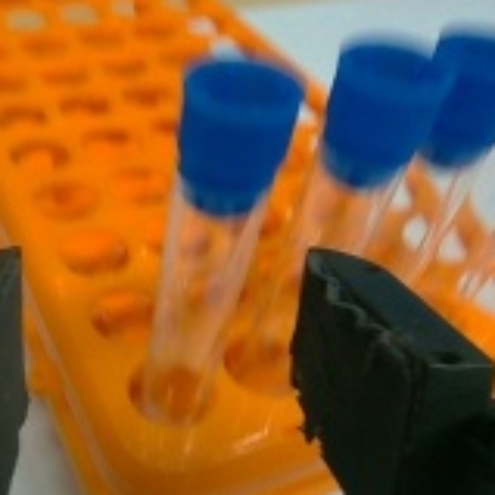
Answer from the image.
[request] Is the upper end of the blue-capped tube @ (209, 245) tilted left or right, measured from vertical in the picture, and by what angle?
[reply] 14° right
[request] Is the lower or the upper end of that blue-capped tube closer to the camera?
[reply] upper
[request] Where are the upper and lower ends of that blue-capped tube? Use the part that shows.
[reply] (254, 60) and (165, 423)
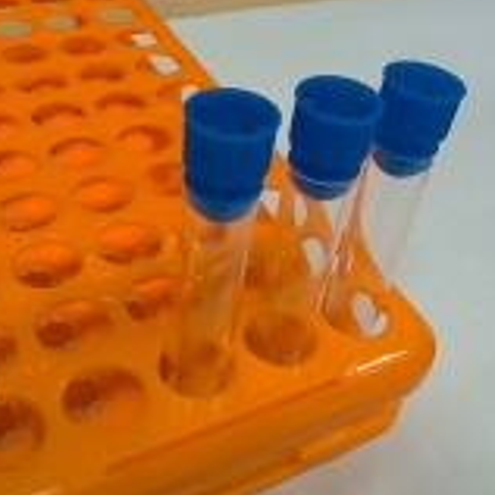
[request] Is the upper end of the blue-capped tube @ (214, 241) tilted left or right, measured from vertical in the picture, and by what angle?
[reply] 9° right
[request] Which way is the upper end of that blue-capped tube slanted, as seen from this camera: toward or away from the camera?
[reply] toward
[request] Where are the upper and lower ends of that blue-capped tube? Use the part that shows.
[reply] (238, 89) and (189, 395)
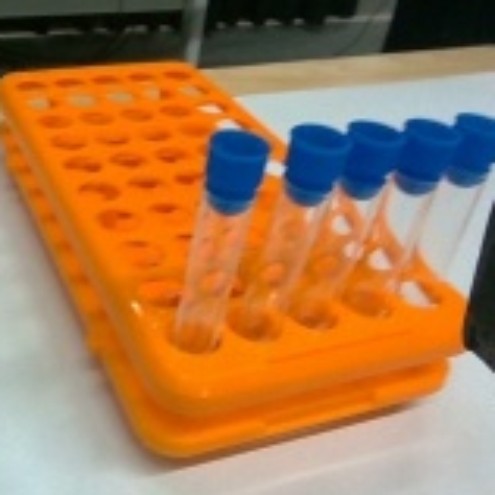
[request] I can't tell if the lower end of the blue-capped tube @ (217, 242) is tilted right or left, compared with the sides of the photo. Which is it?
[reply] left
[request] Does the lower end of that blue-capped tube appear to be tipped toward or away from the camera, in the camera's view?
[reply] away
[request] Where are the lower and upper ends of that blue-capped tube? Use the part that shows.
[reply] (191, 353) and (243, 131)
